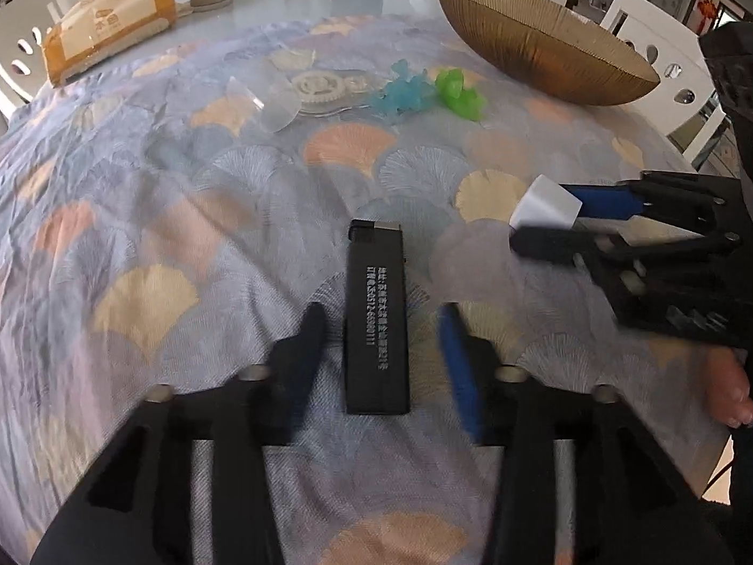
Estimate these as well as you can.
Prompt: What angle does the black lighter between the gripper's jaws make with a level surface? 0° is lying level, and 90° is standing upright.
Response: 3 degrees.

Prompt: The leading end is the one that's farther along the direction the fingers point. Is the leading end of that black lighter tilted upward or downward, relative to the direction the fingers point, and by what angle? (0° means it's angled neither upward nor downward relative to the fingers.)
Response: 41 degrees up.

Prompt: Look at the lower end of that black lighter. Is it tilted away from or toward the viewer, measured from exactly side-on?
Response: Toward.

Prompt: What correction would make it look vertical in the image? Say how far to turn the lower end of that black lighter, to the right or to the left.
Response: Turn it 1 degree left.

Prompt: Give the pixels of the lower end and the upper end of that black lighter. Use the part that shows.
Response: (378,414) and (374,219)

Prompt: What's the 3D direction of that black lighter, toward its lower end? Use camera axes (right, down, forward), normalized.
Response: x=0.02, y=0.92, z=-0.40

